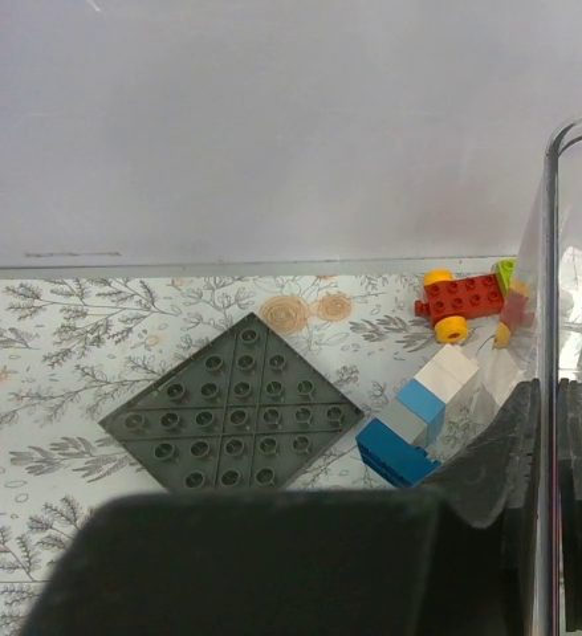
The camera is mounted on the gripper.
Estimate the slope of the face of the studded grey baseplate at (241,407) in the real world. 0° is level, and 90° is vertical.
2°.

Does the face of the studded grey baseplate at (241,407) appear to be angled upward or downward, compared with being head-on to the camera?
Up.

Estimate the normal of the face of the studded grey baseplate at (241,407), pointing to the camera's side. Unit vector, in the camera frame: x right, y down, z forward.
(-0.16, -0.43, -0.89)

